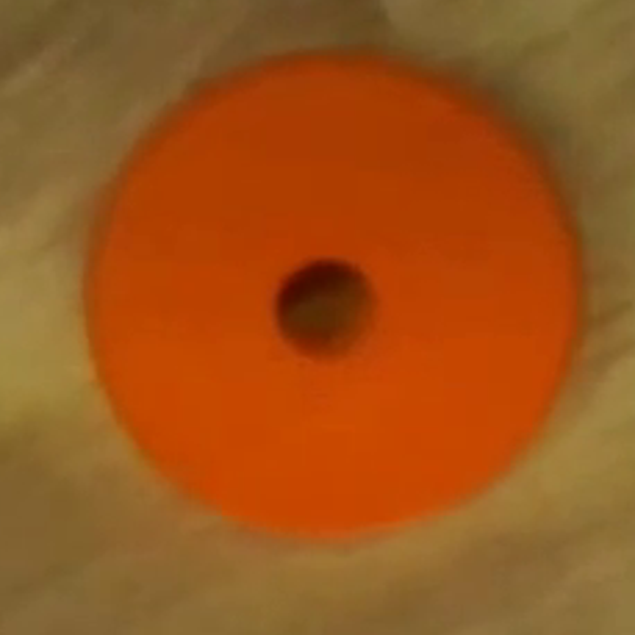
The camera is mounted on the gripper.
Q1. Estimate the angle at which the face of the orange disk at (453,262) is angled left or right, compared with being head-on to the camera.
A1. Right by 7°

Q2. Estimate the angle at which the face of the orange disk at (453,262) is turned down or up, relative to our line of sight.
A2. Down by 12°

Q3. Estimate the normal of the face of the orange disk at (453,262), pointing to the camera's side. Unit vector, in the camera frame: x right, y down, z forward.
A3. (0.05, 0.24, -0.97)

